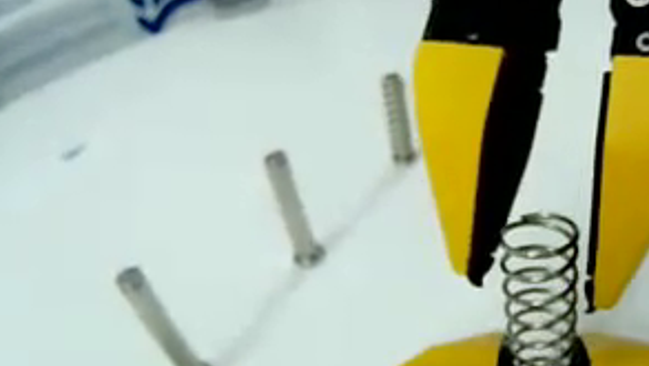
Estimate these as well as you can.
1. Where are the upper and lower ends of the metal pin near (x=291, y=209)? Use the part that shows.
(x=273, y=152) and (x=312, y=264)
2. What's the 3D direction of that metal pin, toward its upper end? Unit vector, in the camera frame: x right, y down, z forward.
x=-0.23, y=-0.83, z=-0.51
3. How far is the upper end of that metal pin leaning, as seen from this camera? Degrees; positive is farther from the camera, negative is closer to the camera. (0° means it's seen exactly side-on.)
-33
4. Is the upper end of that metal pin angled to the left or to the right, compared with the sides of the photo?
Left.
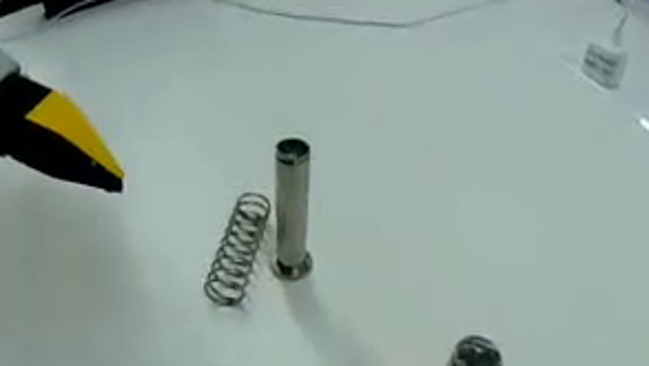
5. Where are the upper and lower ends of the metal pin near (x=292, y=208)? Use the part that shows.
(x=293, y=138) and (x=291, y=278)
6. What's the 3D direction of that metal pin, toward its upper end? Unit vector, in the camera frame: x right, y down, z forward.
x=0.06, y=-0.78, z=-0.62
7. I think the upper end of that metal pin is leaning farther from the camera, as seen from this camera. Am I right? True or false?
False.
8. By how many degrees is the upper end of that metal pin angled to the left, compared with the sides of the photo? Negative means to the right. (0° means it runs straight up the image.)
-1
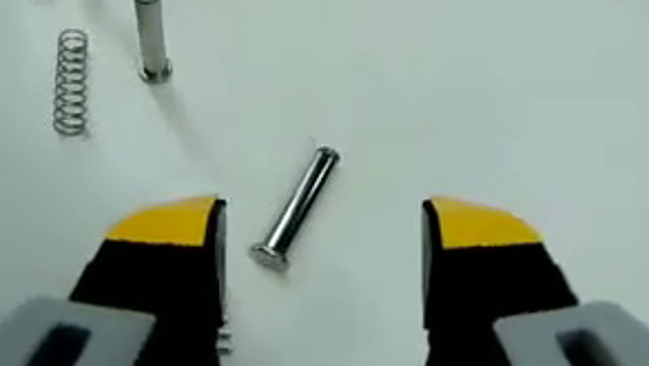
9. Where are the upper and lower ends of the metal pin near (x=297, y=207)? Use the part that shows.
(x=330, y=148) and (x=264, y=266)
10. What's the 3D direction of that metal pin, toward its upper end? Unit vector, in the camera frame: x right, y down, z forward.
x=0.40, y=-0.79, z=0.47
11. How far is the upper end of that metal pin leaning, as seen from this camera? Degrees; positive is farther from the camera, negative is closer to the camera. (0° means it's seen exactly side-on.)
24
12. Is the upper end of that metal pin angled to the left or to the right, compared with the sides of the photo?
Right.
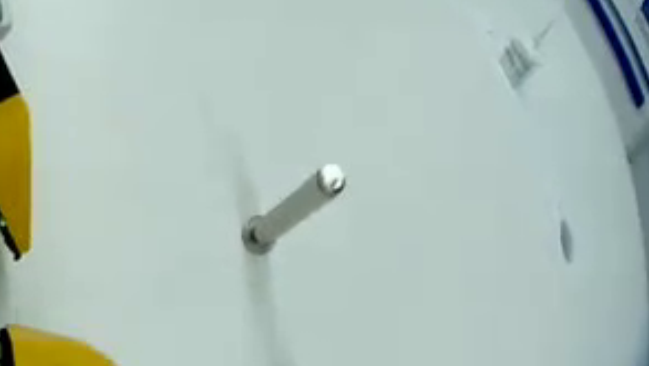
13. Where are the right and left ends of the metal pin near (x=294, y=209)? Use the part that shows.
(x=341, y=171) and (x=245, y=245)
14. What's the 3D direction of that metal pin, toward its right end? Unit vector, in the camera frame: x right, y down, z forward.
x=0.57, y=-0.42, z=-0.71
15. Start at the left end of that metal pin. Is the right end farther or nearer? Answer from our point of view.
Nearer.
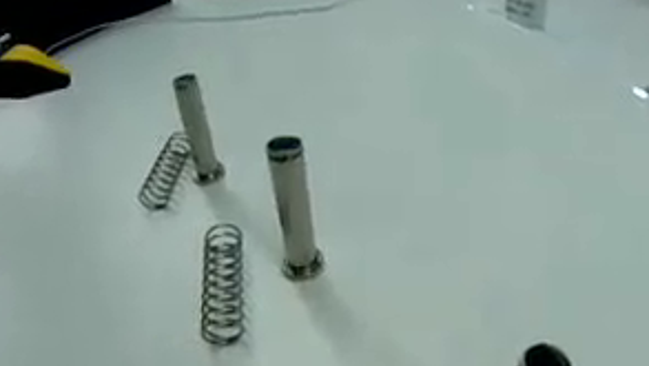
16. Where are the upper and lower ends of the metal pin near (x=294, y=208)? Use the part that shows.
(x=282, y=137) and (x=306, y=279)
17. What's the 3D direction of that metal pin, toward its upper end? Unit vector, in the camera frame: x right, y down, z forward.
x=-0.08, y=-0.79, z=-0.61
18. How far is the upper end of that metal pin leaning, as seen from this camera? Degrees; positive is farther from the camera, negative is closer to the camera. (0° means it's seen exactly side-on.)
-41
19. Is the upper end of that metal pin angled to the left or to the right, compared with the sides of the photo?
Left.
